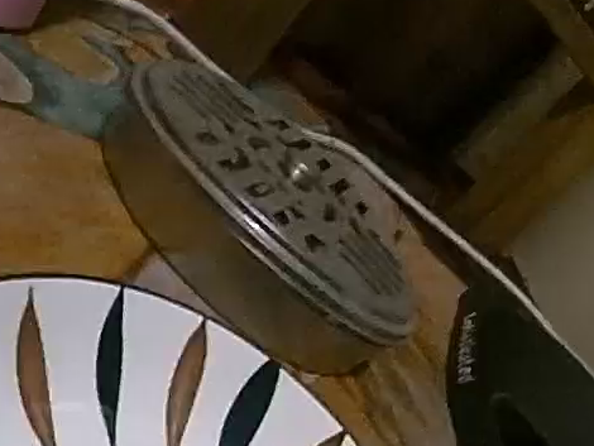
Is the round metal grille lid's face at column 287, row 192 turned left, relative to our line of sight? No.
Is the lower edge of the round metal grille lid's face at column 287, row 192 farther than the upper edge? No.
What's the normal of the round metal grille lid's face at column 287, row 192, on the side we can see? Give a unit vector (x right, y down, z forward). (0.67, -0.66, -0.34)
